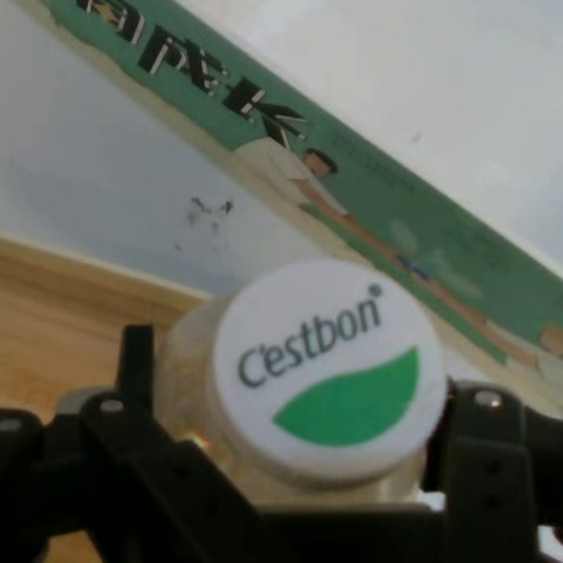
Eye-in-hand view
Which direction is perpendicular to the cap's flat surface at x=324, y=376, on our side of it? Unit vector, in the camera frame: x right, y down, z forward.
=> [0.17, -0.49, -0.86]
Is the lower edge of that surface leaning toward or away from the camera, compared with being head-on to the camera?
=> toward
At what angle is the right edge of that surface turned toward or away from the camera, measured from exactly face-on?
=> 13 deg away
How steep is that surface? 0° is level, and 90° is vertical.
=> 12 deg
